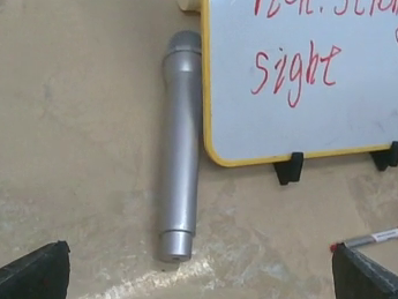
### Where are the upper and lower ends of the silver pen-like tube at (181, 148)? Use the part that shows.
(185, 31) and (177, 262)

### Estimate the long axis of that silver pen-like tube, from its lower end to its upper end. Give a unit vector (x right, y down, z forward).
[0.02, -0.89, 0.45]

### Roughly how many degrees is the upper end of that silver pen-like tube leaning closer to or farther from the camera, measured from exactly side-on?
farther by 29 deg

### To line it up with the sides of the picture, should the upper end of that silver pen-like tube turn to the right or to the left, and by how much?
turn it left by 2 deg

